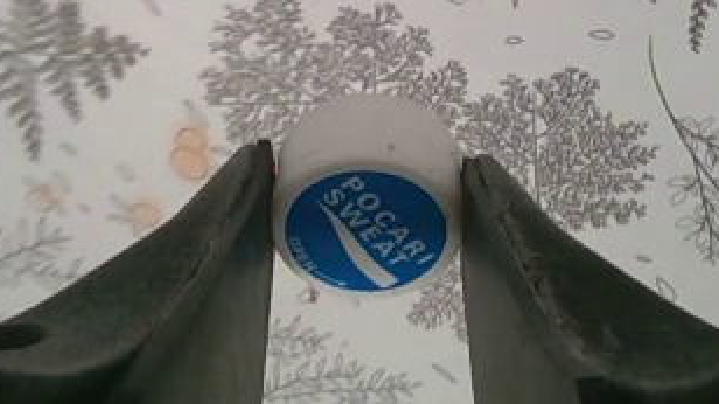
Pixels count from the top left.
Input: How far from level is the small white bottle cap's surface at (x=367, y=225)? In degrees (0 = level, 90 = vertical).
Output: 14°
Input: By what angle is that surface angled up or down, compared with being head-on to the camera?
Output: Down by 40°
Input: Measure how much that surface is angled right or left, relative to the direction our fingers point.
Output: Right by 2°
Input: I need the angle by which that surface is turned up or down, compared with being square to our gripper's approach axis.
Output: Up by 21°
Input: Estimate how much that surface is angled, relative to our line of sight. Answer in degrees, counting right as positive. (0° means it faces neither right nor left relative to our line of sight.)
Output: 1
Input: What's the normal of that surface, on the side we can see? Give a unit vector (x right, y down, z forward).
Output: (0.00, 0.62, -0.78)
